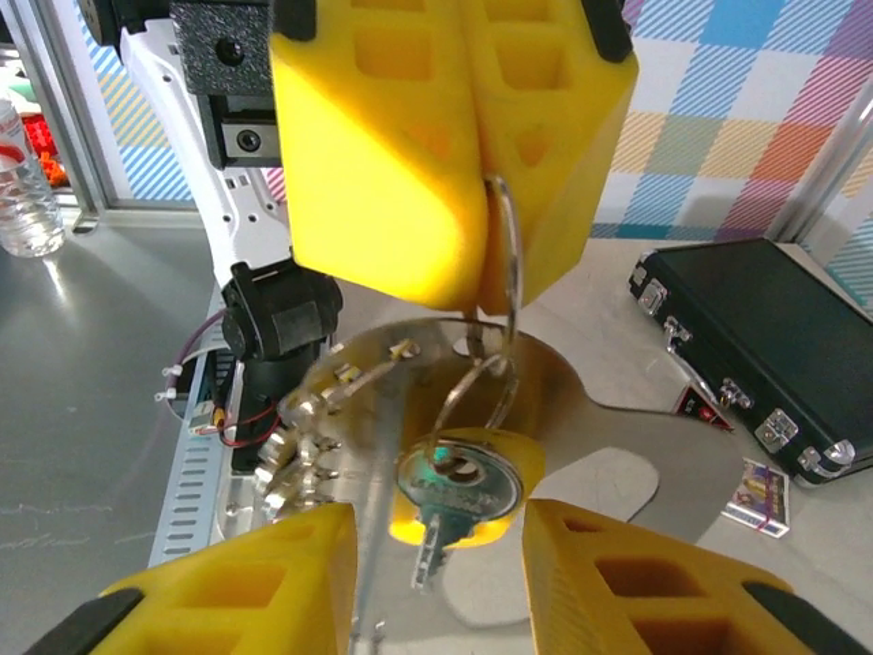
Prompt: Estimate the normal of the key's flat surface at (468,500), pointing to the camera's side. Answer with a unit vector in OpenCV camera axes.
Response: [-0.08, 0.27, -0.96]

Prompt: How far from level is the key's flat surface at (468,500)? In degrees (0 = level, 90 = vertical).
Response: 62°

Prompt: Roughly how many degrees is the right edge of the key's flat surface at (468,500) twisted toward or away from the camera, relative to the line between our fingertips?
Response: 5° toward

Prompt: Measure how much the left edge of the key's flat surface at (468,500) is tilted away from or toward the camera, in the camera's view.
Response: 2° away

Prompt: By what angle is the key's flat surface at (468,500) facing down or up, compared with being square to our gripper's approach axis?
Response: 10° up

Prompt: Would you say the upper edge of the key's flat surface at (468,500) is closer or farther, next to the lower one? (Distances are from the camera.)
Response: closer

